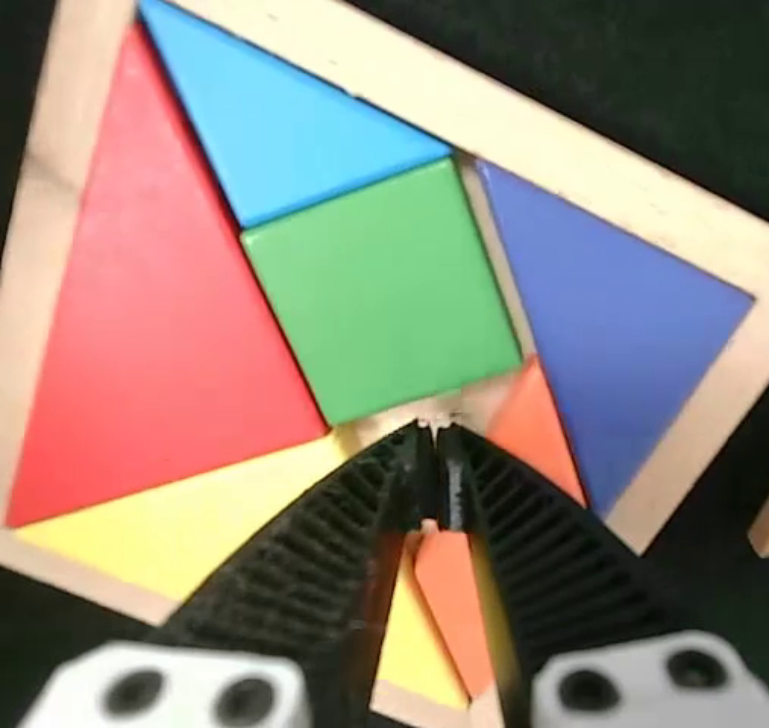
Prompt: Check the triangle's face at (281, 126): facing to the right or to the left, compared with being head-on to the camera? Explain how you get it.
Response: Normal (right, down, forward): x=-0.17, y=0.36, z=-0.92
Result: left

